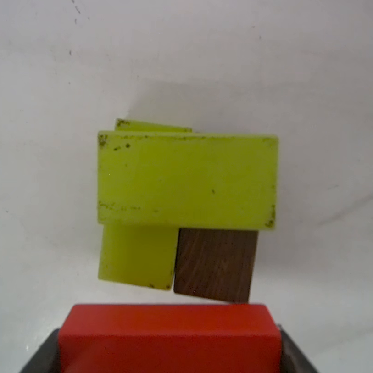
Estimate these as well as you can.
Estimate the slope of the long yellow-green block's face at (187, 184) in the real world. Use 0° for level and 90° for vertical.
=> 1°
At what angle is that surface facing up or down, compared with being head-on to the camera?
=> 5° down
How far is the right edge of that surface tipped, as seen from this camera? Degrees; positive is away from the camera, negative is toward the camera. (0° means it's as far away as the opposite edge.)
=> 0
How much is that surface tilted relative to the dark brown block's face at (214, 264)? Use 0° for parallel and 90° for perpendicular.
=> 1°
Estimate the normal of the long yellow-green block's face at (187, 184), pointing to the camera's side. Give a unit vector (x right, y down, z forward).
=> (0.00, 0.09, -1.00)
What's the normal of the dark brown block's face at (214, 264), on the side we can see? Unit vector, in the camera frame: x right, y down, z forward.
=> (0.01, 0.10, -0.99)
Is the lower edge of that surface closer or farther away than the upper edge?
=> Farther away
